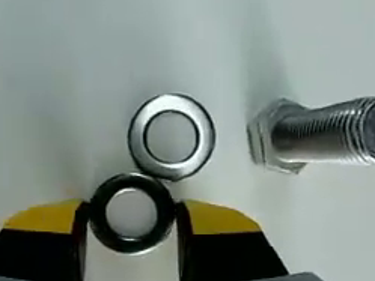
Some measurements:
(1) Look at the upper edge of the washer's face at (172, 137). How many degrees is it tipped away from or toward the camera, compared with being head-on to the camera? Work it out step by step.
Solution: Normal (right, down, forward): x=0.18, y=0.01, z=-0.98
Result: 0°
